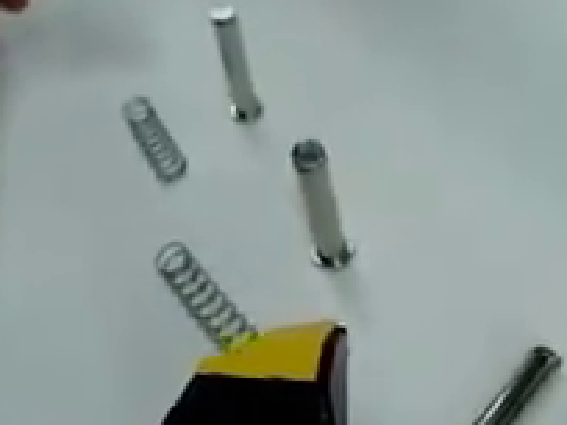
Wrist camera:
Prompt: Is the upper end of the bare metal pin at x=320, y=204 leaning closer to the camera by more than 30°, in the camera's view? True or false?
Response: True

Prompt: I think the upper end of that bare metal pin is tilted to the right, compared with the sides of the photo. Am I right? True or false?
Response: False

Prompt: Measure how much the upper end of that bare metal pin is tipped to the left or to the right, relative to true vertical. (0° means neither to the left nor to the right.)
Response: 0°

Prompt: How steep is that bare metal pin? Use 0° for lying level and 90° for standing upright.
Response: 89°

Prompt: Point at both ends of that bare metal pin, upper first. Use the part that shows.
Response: x=305, y=140 and x=336, y=268

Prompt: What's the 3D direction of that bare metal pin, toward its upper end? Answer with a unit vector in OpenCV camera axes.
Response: [-0.19, -0.64, -0.74]

